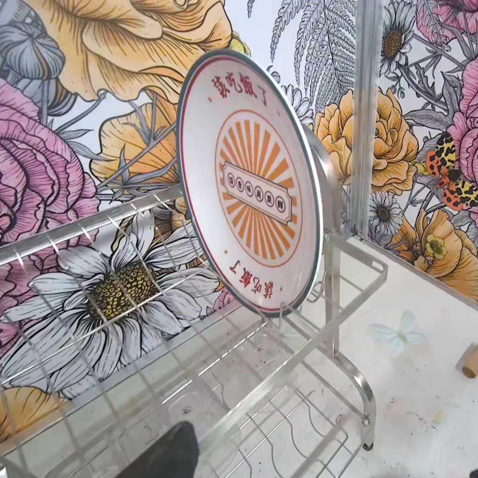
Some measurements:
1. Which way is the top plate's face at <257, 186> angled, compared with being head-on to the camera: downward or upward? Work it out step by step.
Normal (right, down, forward): x=-0.84, y=0.28, z=-0.47
Result: Down
